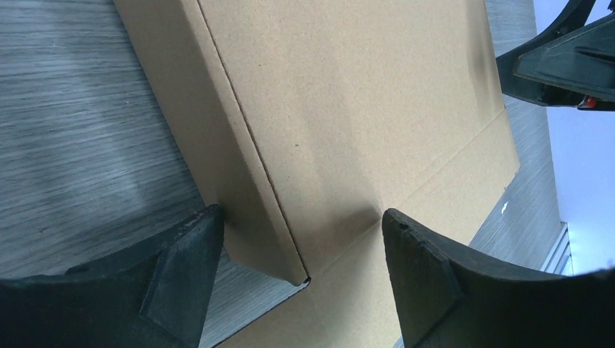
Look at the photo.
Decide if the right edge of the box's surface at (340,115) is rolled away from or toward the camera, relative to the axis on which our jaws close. away
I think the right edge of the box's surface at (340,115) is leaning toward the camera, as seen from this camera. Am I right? no
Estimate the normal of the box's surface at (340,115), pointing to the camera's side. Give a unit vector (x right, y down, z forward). [0.64, -0.06, -0.77]
